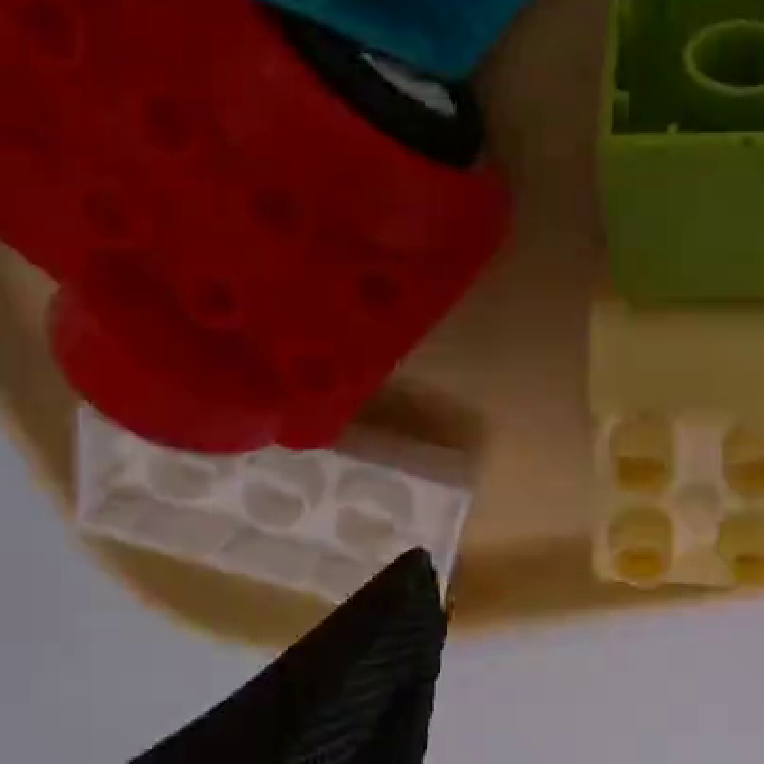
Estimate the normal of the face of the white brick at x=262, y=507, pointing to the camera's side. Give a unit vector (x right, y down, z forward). [-0.32, 0.51, -0.80]
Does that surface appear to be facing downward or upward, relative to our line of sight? Downward
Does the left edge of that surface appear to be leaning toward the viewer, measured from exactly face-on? Nope
